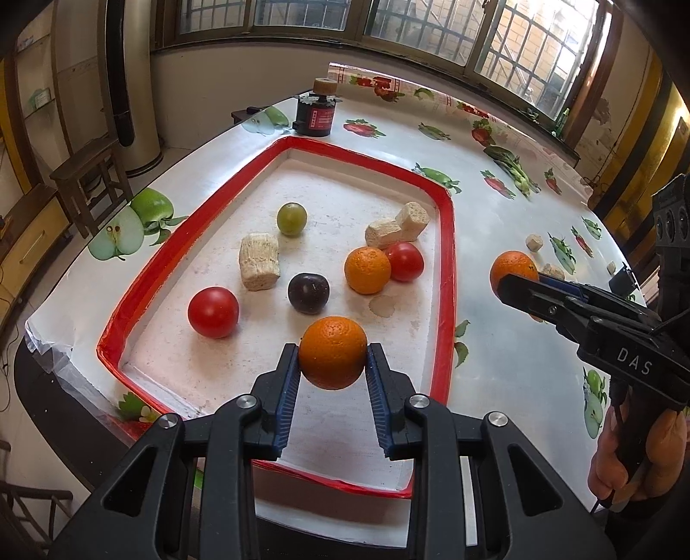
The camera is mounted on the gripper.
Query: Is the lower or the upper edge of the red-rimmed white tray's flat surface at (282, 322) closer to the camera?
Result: Lower.
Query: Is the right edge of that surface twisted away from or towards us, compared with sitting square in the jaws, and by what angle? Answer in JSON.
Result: {"direction": "away", "degrees": 9}
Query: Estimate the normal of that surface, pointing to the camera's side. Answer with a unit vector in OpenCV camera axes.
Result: x=0.21, y=-0.58, z=-0.78
